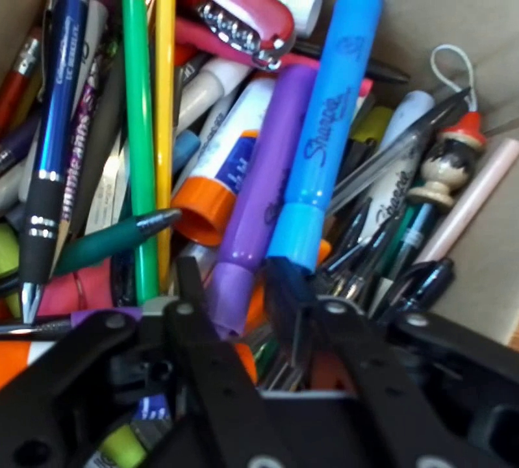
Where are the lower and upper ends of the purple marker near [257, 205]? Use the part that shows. [215, 334] and [302, 65]
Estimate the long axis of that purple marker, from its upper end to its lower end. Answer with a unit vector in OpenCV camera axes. [-0.27, 0.89, -0.38]
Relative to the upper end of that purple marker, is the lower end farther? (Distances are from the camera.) nope
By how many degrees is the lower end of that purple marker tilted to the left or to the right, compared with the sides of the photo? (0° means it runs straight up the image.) 18° left
